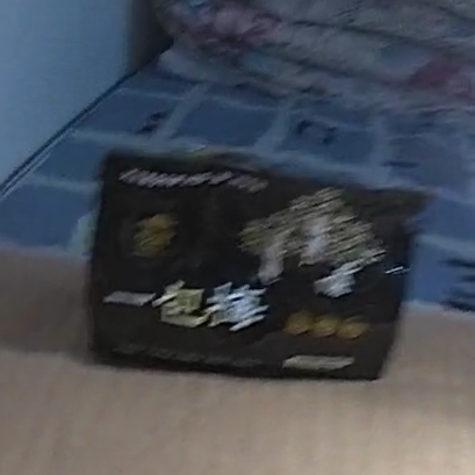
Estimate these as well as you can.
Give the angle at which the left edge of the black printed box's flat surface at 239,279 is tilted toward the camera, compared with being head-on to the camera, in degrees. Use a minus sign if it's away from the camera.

1

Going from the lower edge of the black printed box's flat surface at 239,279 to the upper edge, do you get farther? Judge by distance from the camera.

nope

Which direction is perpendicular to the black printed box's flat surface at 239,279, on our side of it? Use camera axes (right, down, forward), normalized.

[0.01, 0.22, -0.98]

